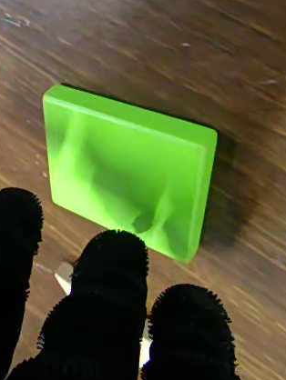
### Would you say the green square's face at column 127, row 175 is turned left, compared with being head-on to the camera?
yes

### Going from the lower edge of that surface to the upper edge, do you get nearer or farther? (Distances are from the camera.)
nearer

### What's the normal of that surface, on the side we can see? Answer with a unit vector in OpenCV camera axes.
(-0.46, 0.62, -0.64)

